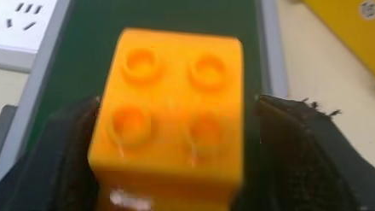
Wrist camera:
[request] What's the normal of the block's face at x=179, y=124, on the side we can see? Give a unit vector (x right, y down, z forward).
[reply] x=0.03, y=-0.45, z=-0.89
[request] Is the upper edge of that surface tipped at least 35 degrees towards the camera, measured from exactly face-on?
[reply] no
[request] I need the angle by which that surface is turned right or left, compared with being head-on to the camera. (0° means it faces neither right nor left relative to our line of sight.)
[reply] 0 degrees
